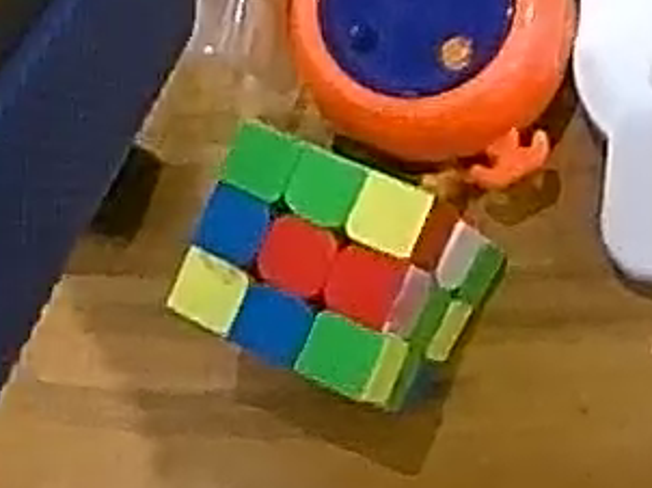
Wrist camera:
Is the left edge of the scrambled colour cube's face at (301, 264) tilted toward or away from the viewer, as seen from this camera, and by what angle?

23 degrees away

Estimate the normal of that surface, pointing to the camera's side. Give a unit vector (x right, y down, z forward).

(-0.36, -0.15, -0.92)

